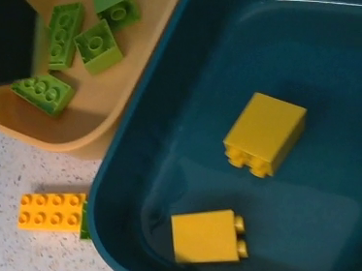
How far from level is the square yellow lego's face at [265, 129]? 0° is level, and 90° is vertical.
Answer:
2 degrees
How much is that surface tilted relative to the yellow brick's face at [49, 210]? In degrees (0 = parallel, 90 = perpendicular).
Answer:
2 degrees
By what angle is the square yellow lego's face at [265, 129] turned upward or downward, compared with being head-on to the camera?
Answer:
22 degrees upward
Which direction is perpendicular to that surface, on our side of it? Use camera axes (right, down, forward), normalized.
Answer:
(-0.22, -0.37, -0.90)
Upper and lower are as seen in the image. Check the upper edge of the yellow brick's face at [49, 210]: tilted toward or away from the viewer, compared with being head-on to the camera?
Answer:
away from the viewer
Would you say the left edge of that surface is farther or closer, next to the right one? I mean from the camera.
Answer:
farther
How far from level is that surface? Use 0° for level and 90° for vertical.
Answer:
3 degrees
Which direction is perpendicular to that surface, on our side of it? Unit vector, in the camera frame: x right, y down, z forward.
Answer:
(-0.20, -0.38, -0.90)
